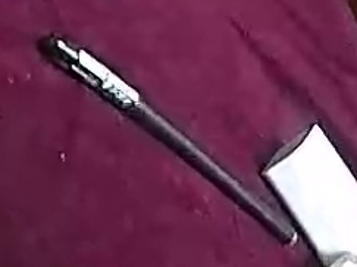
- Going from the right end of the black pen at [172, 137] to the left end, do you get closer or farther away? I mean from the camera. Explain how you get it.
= Ends: left [42, 37]; right [294, 245]
Axis, right to left (right, down, forward): x=-0.69, y=-0.55, z=-0.47
Result: closer
